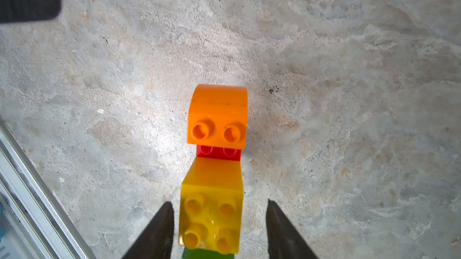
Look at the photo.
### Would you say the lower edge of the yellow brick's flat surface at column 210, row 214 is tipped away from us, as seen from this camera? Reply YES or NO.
YES

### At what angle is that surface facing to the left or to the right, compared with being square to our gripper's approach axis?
4° left

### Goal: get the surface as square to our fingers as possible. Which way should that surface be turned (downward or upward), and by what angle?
turn it 26° down

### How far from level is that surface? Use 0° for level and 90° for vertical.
4°

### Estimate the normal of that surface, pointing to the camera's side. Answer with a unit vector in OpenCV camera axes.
[0.00, 0.14, -0.99]

